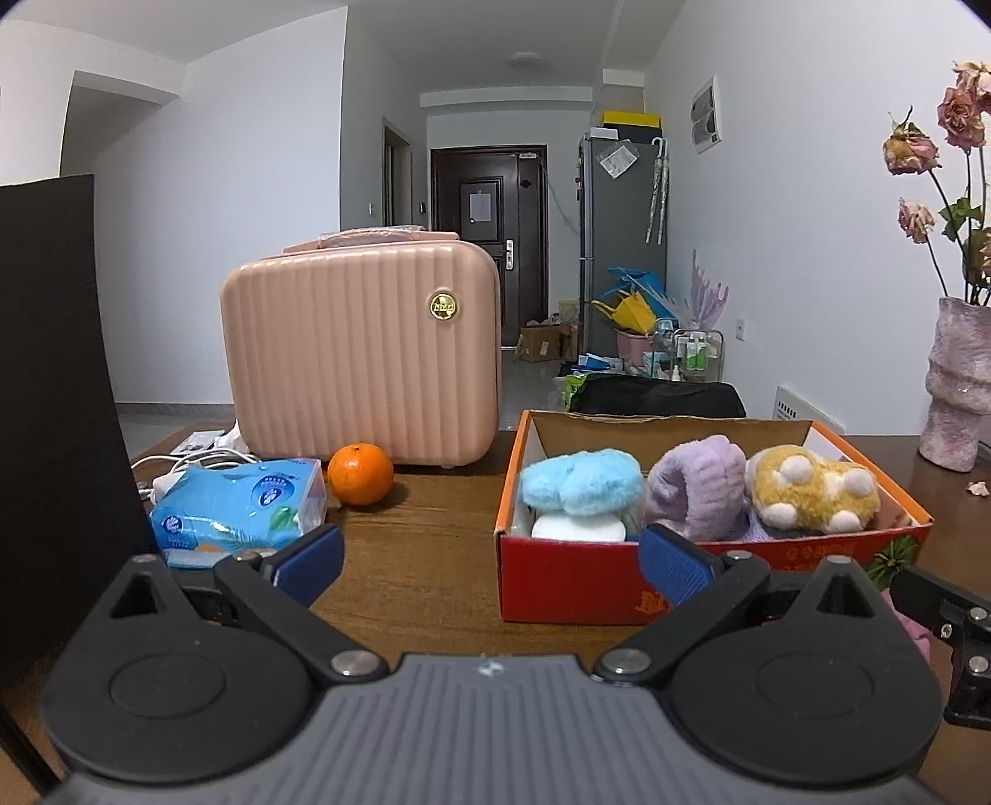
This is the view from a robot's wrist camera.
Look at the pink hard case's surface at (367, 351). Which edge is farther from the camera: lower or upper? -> lower
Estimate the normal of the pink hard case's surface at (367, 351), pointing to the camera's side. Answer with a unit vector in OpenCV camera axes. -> (-0.05, 0.30, -0.95)
